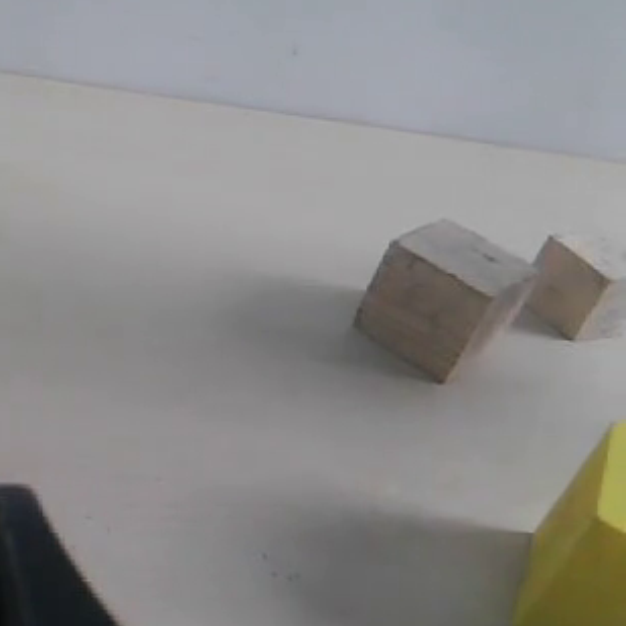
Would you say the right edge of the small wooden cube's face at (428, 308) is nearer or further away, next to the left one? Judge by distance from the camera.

nearer

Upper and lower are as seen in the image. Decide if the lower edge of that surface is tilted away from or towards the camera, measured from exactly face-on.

away

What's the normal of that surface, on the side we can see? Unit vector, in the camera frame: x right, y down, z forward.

x=-0.55, y=0.30, z=-0.78

